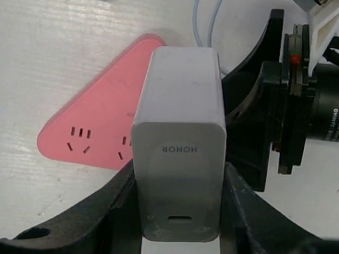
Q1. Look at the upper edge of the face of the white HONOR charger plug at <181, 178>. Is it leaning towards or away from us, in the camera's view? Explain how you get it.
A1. Normal (right, down, forward): (-0.04, 0.57, -0.82)
Result: Towards

